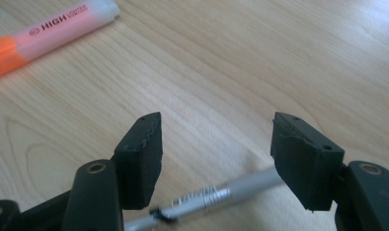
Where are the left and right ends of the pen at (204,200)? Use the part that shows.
(124,226) and (279,174)

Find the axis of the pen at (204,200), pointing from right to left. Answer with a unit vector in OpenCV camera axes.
x=-0.96, y=0.28, z=-0.08

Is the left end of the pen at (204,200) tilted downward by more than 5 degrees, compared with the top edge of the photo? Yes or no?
Yes.

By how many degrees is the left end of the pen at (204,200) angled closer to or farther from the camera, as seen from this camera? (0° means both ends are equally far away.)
1 degree closer.

